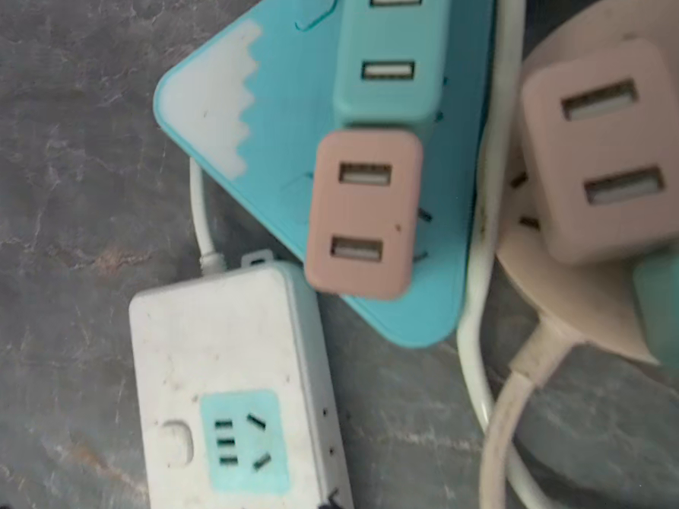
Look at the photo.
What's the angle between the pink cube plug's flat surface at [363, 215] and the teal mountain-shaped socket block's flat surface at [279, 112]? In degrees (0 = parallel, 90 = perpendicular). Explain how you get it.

Normal (right, down, forward): x=-0.14, y=-0.08, z=-0.99
Other normal: x=-0.12, y=-0.13, z=-0.98
Result: 3°

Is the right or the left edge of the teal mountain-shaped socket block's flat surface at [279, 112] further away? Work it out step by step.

Normal (right, down, forward): x=-0.12, y=-0.13, z=-0.98
Result: Left

